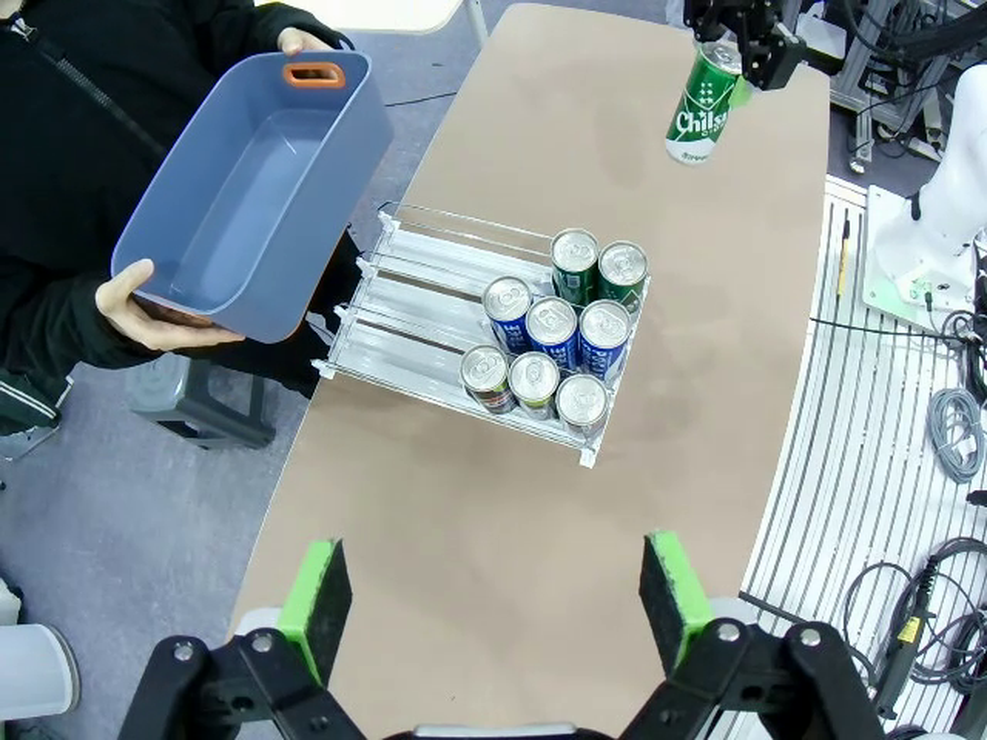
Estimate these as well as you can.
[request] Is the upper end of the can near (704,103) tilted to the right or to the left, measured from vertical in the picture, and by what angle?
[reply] 20 degrees to the right
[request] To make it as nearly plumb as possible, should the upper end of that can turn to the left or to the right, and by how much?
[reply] Turn it 6 degrees to the left
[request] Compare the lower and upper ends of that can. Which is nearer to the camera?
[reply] The upper end
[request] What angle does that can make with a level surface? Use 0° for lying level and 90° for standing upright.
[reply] 74 degrees
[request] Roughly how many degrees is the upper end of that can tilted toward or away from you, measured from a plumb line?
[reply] 15 degrees away from me
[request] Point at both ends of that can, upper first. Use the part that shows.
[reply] (725,43) and (683,162)
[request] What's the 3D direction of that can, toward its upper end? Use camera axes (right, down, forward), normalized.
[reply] [0.03, -0.46, -0.89]
